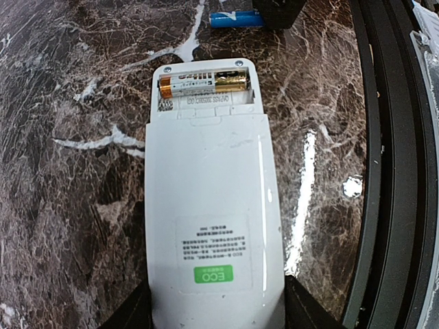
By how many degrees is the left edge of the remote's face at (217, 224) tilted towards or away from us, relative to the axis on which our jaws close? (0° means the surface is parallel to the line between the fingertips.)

Away by 3°

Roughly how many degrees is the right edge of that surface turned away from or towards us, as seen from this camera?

Towards by 3°

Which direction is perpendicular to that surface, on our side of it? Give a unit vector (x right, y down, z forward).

x=-0.04, y=-0.27, z=-0.96

